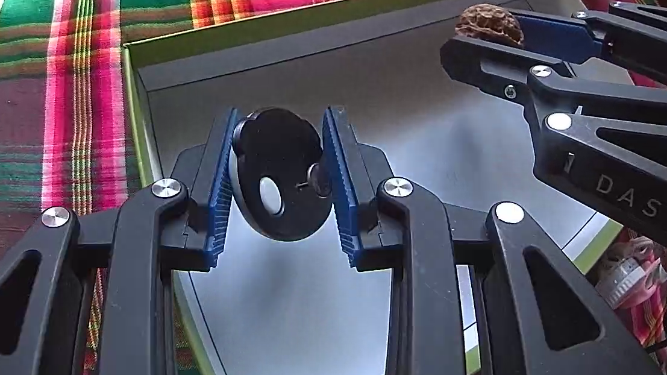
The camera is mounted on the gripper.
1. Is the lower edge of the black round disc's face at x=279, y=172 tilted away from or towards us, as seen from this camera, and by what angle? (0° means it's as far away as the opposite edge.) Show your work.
Normal (right, down, forward): x=0.71, y=-0.04, z=-0.70
Result: 4° towards us
